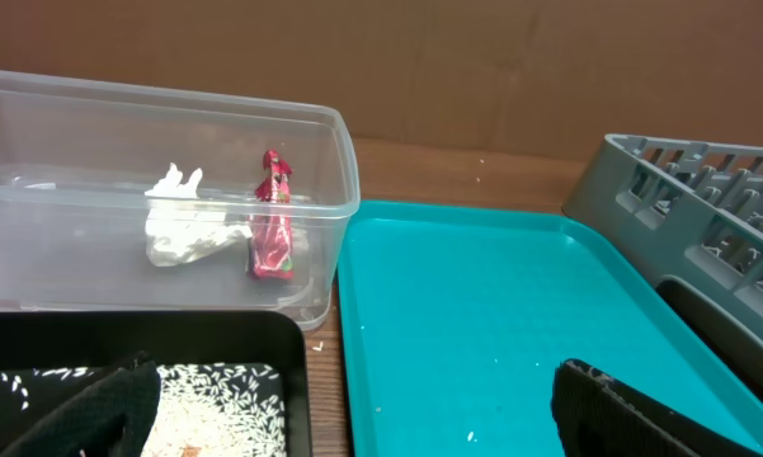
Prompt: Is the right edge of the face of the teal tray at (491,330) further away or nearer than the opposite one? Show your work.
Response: Normal (right, down, forward): (0.18, -0.81, -0.56)
Result: Further away

